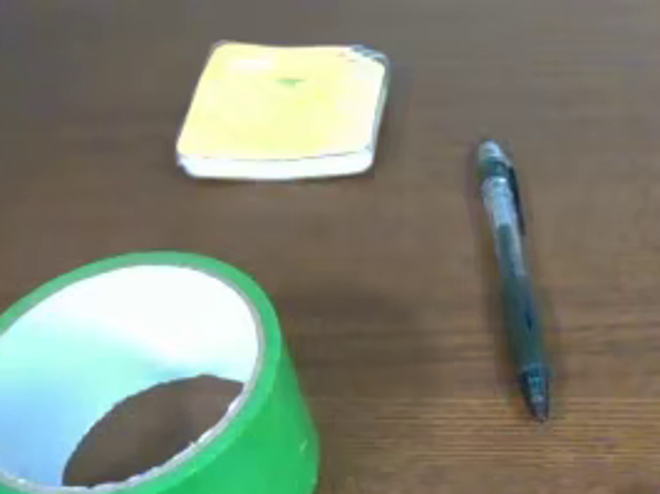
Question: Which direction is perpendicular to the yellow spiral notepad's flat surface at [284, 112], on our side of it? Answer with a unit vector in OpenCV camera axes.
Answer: (-0.19, -0.73, -0.66)

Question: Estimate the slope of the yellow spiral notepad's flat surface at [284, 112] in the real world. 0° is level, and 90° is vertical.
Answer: 2 degrees

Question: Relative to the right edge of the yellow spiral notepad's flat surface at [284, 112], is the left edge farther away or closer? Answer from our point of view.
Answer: farther away

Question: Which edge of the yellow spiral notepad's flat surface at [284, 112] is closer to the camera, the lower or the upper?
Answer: the lower edge

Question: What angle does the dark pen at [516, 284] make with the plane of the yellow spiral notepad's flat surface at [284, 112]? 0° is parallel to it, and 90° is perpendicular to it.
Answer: 2 degrees

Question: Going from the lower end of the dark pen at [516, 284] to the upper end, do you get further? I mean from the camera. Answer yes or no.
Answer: yes

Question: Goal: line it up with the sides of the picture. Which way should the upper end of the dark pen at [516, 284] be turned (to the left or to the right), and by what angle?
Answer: turn it to the right by 10 degrees

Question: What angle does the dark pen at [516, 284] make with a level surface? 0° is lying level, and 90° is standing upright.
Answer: 0 degrees

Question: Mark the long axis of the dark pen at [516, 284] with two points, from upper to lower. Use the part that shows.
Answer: [491, 140] and [540, 421]

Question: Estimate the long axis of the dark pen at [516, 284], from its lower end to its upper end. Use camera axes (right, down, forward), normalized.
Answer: (0.03, -0.65, 0.76)

